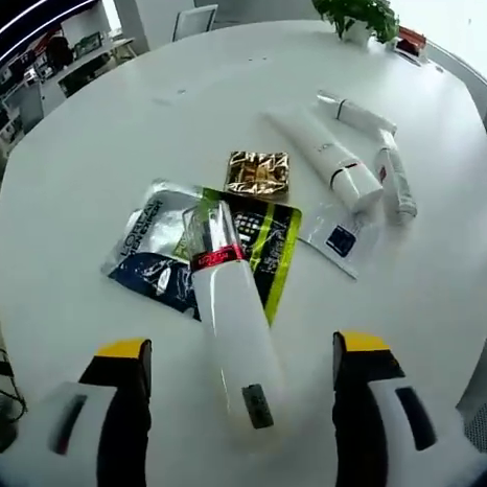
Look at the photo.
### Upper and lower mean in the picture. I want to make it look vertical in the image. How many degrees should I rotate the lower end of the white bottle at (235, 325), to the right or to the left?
Turn it 15 degrees left

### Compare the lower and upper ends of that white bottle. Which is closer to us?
Lower

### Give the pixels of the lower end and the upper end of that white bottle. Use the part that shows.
(270, 444) and (204, 202)

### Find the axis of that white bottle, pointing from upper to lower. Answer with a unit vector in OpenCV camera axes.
x=0.27, y=0.86, z=-0.43

